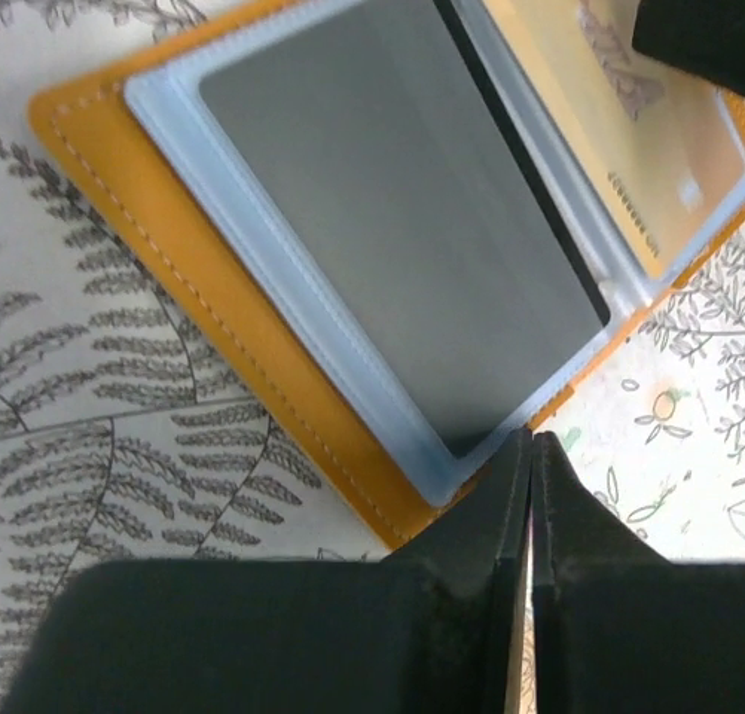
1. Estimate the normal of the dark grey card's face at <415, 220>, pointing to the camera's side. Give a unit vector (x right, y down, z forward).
x=0.34, y=0.02, z=-0.94
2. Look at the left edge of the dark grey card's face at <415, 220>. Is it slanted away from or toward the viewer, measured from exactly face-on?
toward
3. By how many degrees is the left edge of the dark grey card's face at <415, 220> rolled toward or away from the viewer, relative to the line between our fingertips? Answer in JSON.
{"direction": "toward", "degrees": 35}
